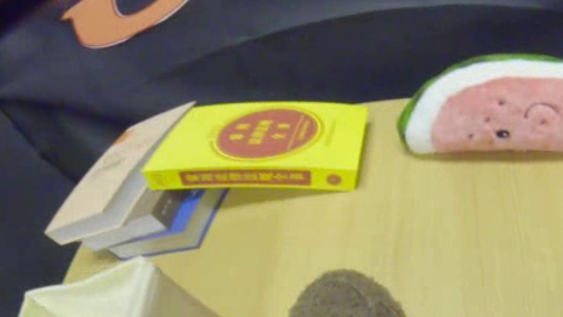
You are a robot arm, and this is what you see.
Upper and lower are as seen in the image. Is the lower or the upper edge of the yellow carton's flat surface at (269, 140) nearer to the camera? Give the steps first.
Normal (right, down, forward): [-0.06, -0.77, -0.63]
Result: Lower.
